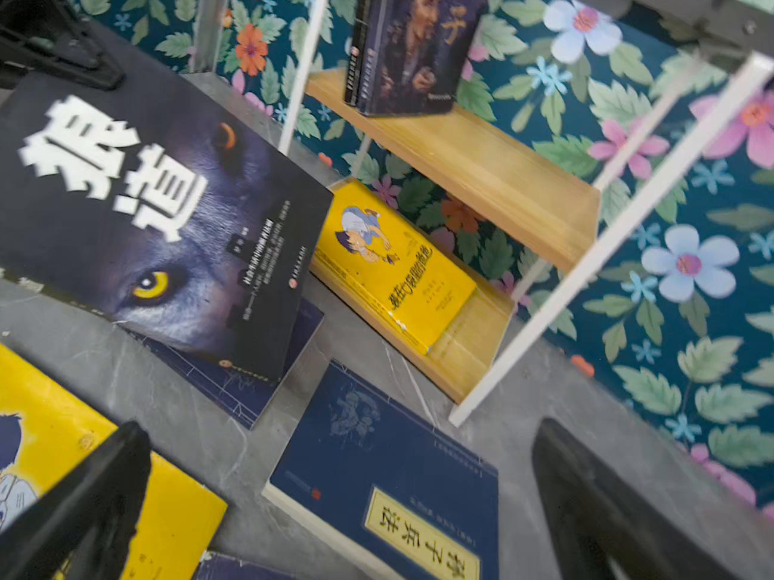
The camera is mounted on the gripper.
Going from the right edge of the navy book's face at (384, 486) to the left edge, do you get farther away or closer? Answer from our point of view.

closer

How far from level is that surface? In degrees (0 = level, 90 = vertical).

6°

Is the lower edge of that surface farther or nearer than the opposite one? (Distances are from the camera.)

nearer

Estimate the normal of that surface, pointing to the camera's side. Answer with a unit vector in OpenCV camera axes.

x=0.42, y=-0.72, z=-0.55

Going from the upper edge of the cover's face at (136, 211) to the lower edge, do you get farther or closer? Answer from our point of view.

closer

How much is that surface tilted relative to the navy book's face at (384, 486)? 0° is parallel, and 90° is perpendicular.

42°

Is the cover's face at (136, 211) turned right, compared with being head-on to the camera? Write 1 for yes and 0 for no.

1

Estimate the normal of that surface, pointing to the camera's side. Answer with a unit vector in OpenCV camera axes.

x=0.71, y=-0.07, z=-0.70

